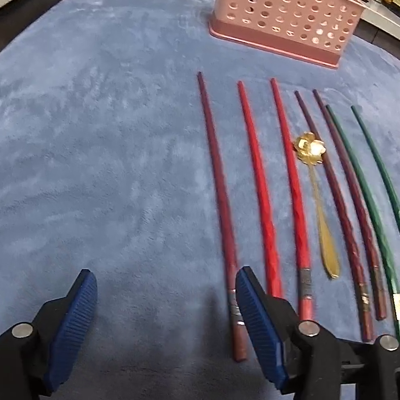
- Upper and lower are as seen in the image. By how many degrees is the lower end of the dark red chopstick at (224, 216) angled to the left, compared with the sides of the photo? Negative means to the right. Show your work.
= Ends: lower (238, 361); upper (200, 72)
Result: -8
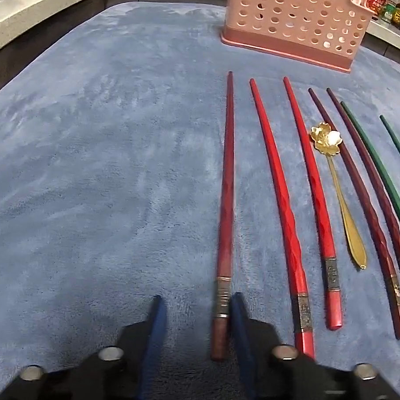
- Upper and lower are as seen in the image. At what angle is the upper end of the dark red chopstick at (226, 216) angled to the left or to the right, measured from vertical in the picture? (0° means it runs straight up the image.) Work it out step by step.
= Ends: upper (230, 71); lower (217, 361)
Result: 3 degrees right
